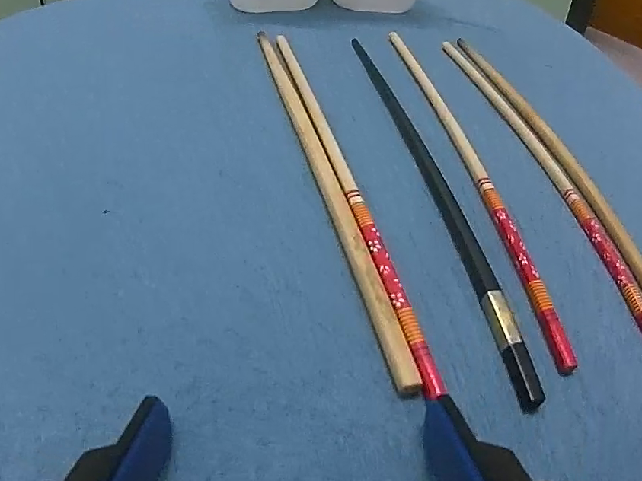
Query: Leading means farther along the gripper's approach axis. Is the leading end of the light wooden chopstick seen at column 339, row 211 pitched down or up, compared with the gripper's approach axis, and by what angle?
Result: 39 deg up
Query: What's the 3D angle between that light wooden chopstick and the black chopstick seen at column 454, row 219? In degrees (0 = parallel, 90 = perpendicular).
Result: 5 deg
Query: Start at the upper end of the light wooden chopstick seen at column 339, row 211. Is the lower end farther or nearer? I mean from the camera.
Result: Nearer
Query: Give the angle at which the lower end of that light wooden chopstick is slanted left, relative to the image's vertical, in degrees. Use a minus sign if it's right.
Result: -23
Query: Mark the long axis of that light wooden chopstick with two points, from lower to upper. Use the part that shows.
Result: column 411, row 394 and column 260, row 32
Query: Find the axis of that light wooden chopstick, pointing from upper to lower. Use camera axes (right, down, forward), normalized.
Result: x=0.26, y=0.73, z=-0.63
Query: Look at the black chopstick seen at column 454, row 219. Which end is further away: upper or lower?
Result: Upper
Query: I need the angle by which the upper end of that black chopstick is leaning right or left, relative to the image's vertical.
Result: 26 deg left
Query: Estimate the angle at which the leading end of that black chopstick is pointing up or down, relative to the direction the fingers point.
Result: 38 deg up
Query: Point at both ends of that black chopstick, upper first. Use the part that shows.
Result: column 352, row 40 and column 536, row 408
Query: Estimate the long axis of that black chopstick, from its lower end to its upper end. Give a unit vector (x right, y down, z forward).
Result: x=-0.18, y=-0.73, z=0.66
